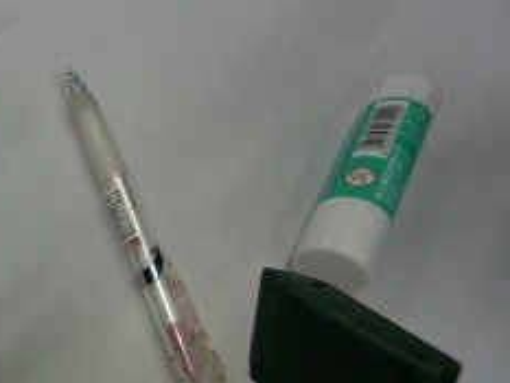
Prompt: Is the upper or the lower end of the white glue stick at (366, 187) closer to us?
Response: lower

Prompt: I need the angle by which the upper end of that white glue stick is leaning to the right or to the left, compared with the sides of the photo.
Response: 23 degrees right

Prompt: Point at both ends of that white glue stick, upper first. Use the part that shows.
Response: (414, 76) and (325, 284)

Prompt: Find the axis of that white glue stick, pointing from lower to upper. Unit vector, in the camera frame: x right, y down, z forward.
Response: (0.34, -0.71, 0.62)

